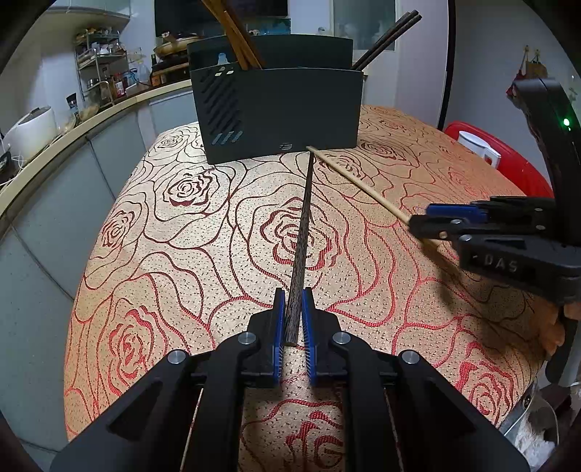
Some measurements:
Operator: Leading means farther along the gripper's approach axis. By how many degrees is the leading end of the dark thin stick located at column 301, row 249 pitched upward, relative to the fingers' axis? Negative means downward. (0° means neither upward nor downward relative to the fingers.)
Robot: 31
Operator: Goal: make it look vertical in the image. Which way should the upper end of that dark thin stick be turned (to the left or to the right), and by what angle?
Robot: Turn it 7 degrees left
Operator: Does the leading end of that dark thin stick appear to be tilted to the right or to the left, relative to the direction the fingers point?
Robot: Right
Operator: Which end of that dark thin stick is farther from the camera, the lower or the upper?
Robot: Upper
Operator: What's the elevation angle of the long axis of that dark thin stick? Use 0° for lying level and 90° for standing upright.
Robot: 0 degrees
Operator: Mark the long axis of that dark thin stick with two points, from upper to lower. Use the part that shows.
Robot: column 312, row 152 and column 288, row 345
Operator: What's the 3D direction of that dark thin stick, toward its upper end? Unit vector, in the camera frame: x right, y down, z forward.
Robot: (0.12, -0.70, 0.70)
